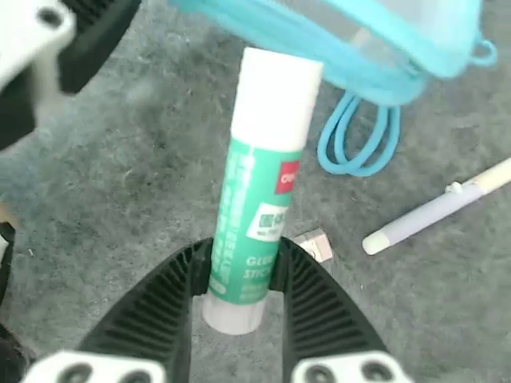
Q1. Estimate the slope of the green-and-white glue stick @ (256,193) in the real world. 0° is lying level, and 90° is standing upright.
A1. 15°

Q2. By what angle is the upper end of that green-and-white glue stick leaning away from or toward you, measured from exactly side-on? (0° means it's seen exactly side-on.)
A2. toward me by 26°

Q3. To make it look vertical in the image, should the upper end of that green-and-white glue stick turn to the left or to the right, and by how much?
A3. turn it to the left by 11°

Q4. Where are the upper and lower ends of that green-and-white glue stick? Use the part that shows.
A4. (283,54) and (229,334)

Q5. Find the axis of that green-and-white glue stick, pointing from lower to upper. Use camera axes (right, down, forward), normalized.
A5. (0.18, -0.91, -0.37)

